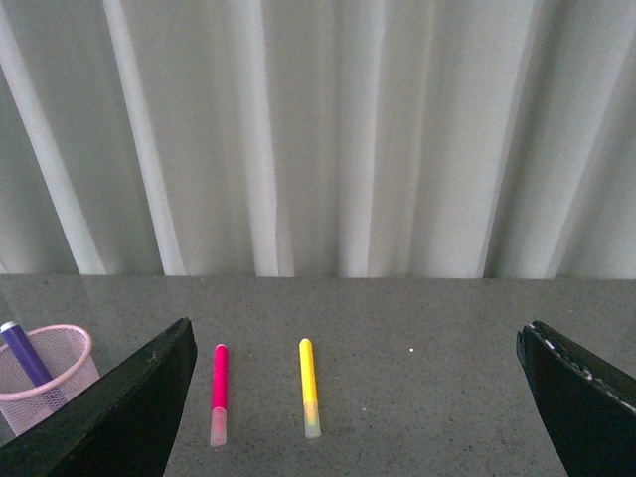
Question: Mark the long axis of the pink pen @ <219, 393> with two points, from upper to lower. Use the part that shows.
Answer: <221, 344> and <218, 445>

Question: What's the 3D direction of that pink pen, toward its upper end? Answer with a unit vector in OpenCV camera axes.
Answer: [-0.18, -0.50, 0.85]

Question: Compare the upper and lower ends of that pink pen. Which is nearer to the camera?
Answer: lower

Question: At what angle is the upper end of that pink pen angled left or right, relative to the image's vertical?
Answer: right by 2°

